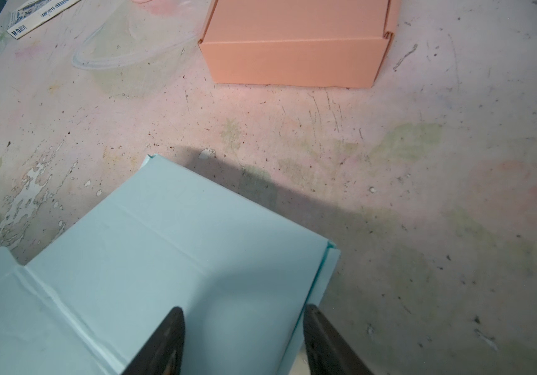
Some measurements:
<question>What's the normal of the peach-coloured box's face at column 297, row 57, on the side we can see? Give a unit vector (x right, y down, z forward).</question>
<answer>[-0.25, 0.90, -0.36]</answer>
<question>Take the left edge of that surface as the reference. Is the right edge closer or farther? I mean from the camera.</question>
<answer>Closer</answer>
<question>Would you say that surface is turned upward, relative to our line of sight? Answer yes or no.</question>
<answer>No</answer>
